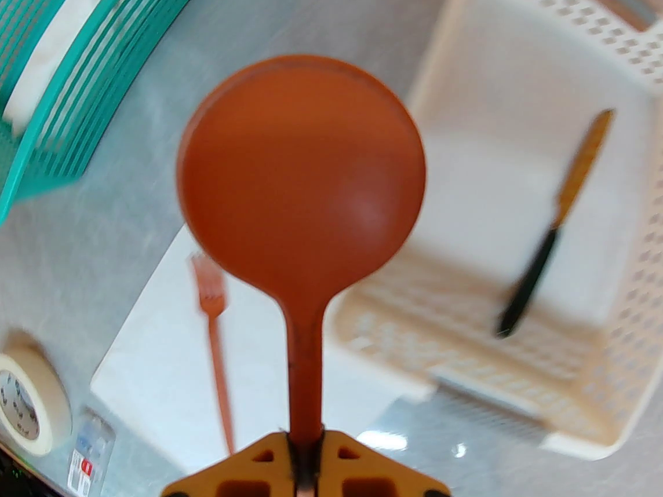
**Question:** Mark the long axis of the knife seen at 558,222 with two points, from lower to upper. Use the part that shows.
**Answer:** 497,337 and 601,103

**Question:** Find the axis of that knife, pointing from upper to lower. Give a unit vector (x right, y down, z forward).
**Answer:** (-0.51, 0.86, 0.07)

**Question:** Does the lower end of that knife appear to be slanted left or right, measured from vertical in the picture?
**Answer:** left

